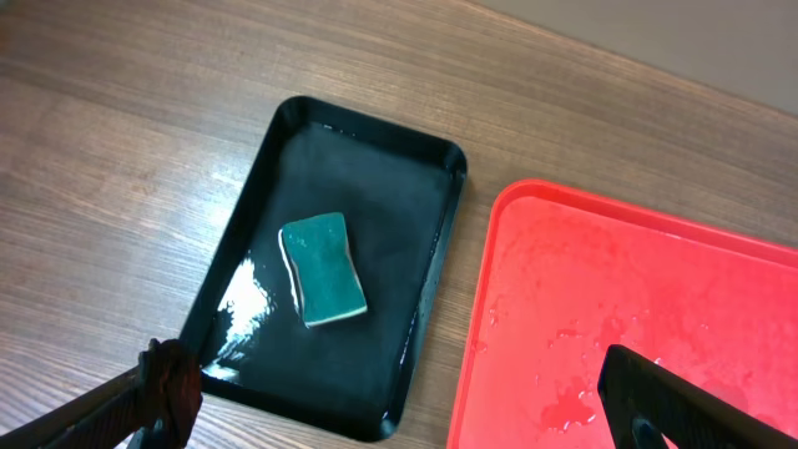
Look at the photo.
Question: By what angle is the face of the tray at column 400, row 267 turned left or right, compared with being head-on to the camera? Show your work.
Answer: Normal (right, down, forward): [0.09, -0.26, -0.96]
Result: right by 5°

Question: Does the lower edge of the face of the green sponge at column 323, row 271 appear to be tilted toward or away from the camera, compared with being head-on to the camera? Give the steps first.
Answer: Normal (right, down, forward): [0.09, -0.27, -0.96]
Result: toward

